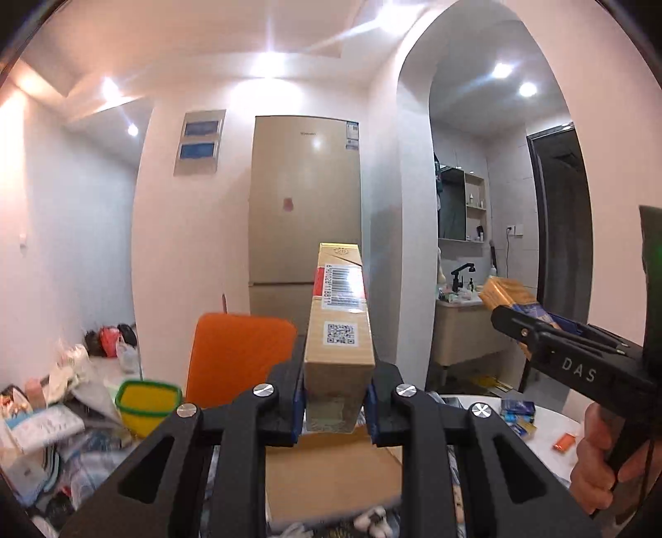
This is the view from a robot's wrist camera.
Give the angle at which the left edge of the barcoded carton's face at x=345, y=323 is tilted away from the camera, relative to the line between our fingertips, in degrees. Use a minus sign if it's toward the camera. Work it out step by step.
Normal (right, down, forward): (0.04, -0.86, -0.51)
Line between the fingertips: (1.00, 0.01, 0.02)
Result: -1
